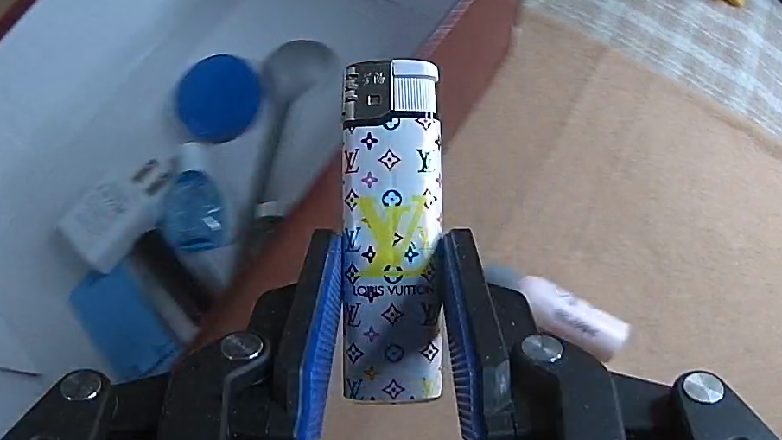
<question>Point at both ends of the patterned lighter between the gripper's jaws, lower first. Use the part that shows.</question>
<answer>x=396, y=402 and x=389, y=60</answer>
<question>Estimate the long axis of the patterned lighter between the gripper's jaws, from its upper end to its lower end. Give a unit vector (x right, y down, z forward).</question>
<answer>[0.02, 1.00, -0.05]</answer>
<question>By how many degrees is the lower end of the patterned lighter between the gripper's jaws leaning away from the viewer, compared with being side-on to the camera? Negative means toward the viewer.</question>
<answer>-2</answer>
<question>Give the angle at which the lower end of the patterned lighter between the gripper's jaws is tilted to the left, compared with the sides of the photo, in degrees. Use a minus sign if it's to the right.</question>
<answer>-1</answer>
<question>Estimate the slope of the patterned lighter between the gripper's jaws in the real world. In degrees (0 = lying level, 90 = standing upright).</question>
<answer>15 degrees.</answer>
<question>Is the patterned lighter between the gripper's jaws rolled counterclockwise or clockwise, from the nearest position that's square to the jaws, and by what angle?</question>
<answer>1 degree CCW.</answer>
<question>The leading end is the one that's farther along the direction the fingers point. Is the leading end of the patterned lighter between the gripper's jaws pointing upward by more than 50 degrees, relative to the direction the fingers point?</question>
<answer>Yes.</answer>
